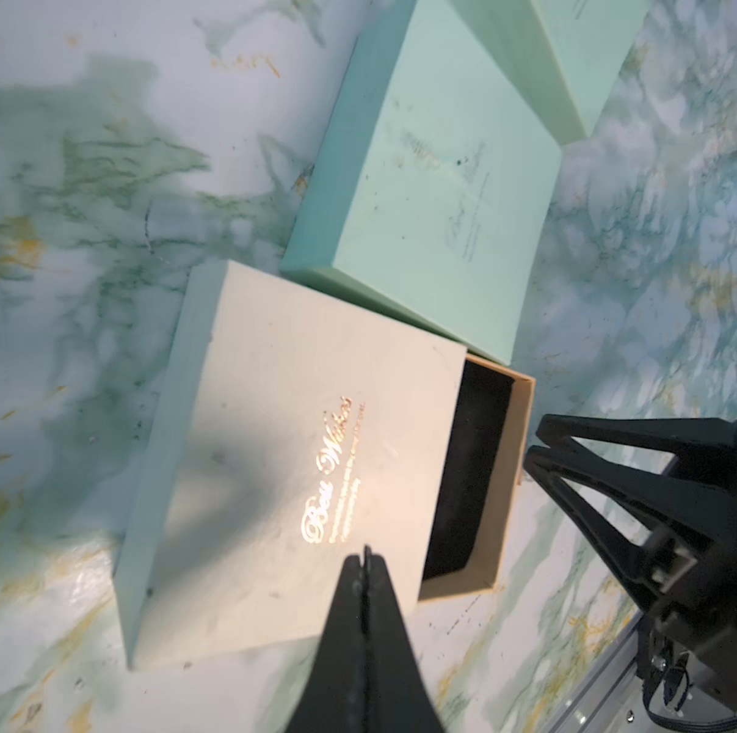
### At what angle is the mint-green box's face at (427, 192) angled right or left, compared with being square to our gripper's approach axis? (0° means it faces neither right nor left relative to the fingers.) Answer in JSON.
{"direction": "right", "degrees": 37}

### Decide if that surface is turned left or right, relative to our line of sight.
Right.

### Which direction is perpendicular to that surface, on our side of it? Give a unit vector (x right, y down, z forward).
[0.61, 0.11, -0.78]

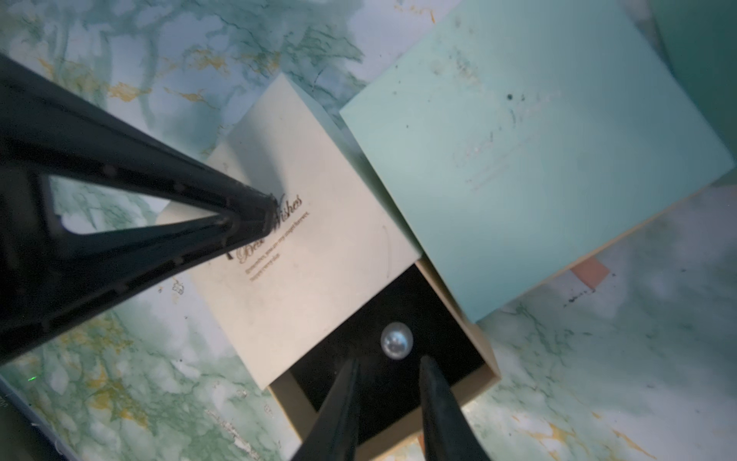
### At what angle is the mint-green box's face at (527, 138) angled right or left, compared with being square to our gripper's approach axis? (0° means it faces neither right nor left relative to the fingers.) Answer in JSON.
{"direction": "left", "degrees": 12}

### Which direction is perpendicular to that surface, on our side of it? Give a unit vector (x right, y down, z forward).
[-0.25, 0.04, -0.97]

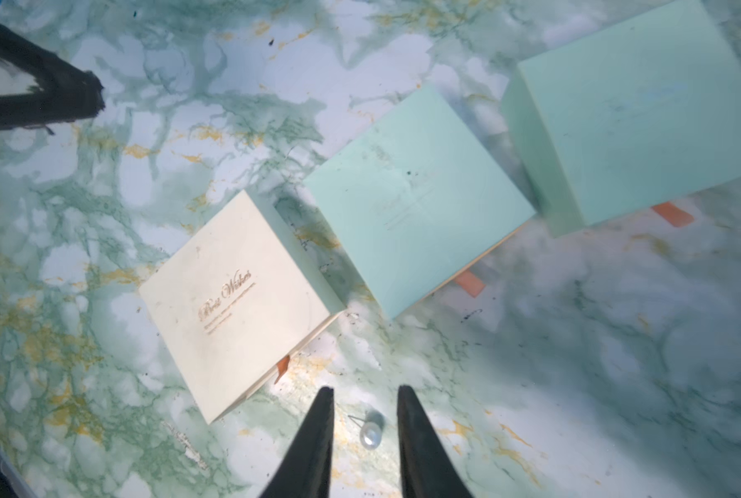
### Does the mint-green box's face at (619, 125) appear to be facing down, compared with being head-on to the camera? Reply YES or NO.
NO

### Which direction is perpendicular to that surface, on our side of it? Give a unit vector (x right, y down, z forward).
[-0.12, -0.15, -0.98]

